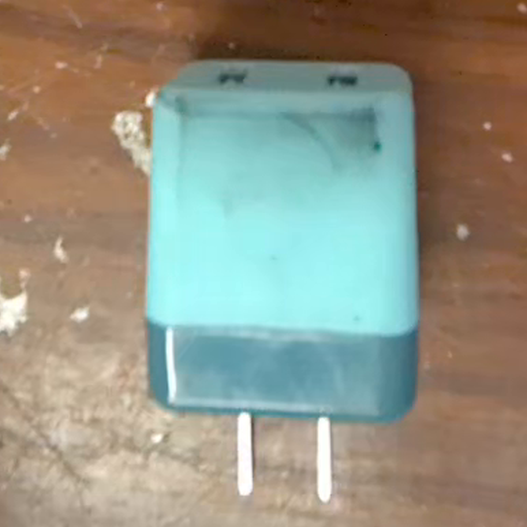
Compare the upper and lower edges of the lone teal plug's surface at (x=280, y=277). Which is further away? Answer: the lower edge
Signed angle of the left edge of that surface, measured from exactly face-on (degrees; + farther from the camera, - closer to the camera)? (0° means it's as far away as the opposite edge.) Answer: 4
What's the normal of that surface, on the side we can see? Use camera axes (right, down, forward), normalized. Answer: (-0.09, 0.36, -0.93)
